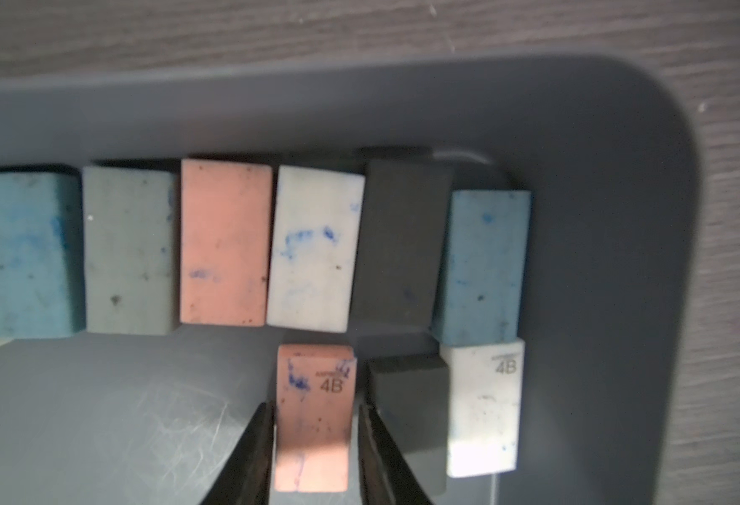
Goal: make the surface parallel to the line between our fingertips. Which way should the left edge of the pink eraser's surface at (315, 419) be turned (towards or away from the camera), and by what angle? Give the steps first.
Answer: Normal (right, down, forward): [0.25, 0.02, -0.97]
Line between the fingertips: [0.99, 0.01, 0.16]
Result: Turn it away from the camera by 6°
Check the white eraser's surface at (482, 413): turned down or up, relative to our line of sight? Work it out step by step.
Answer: Normal (right, down, forward): [0.17, 0.15, -0.97]
Result: Down
